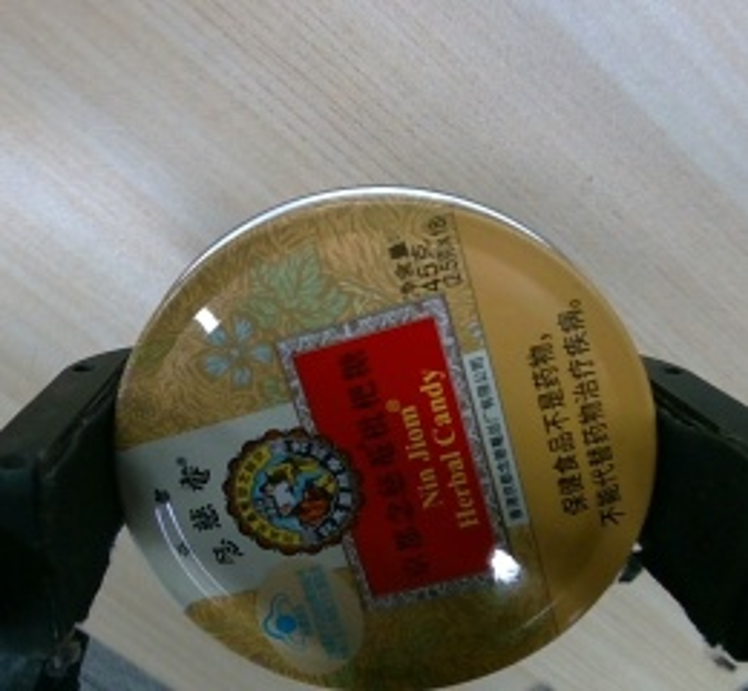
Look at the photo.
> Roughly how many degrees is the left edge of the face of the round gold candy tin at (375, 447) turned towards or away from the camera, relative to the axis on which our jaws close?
3° away from the camera
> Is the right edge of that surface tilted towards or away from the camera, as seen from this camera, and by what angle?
3° away from the camera
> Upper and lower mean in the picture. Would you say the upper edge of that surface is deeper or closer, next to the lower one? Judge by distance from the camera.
closer
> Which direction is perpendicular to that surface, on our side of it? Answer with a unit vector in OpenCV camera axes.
[0.05, 0.20, -0.98]
